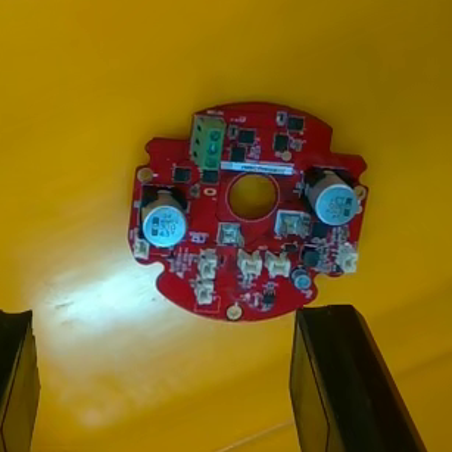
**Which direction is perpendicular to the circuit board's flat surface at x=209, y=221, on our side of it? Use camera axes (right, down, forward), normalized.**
x=0.15, y=0.44, z=-0.89

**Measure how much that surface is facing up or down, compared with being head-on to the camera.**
26 degrees down.

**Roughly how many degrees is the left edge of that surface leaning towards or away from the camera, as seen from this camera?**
8 degrees towards the camera.

